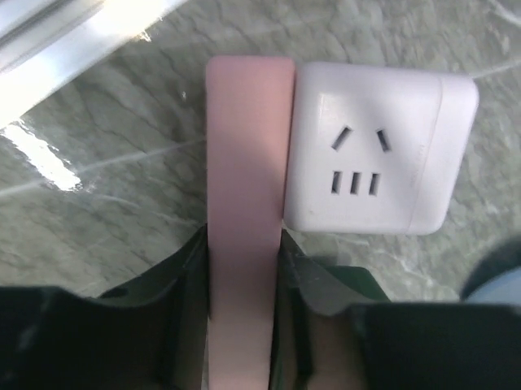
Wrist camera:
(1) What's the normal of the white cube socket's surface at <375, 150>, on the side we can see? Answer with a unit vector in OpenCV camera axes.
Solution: (0.04, 0.36, -0.93)
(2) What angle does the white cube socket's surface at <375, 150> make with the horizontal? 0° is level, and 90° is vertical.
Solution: 15°
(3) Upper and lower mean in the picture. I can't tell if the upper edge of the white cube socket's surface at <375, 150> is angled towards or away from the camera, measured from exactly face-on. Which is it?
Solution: towards
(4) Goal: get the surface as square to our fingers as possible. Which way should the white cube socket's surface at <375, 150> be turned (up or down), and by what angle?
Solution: turn it 29° down
